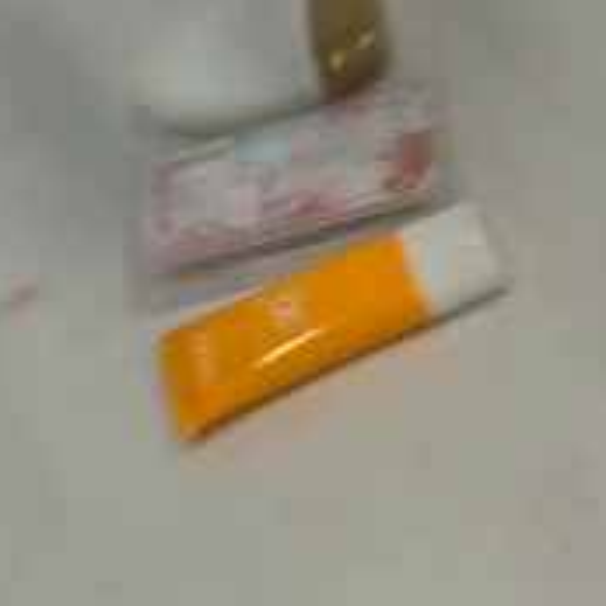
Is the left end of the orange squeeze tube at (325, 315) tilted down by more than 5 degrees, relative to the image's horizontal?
Yep
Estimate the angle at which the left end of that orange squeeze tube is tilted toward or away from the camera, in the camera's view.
7 degrees away
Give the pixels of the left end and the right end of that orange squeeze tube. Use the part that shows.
(159, 396) and (486, 236)
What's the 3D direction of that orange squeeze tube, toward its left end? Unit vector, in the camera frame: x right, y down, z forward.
x=-0.88, y=0.45, z=0.14
